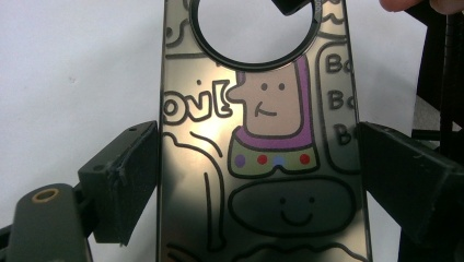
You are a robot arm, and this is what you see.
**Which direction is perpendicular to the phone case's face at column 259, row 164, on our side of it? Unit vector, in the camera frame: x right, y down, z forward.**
[-0.02, -0.14, -0.99]

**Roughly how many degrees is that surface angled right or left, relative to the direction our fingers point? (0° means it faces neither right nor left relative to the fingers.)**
1° left

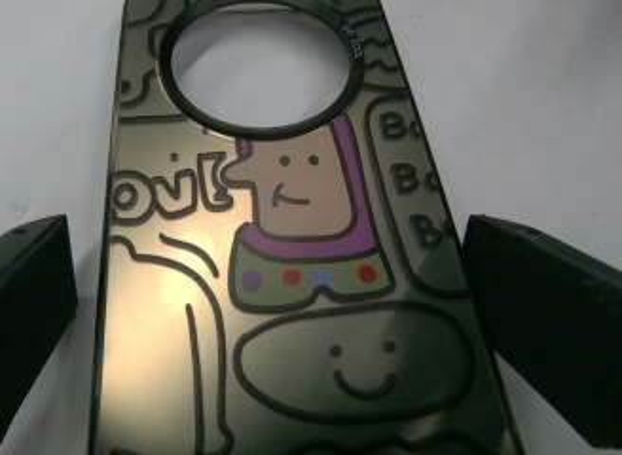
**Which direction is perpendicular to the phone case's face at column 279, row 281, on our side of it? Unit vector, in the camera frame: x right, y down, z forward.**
[0.17, -0.42, -0.89]

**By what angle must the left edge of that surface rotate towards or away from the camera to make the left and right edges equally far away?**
turn it 7° away from the camera

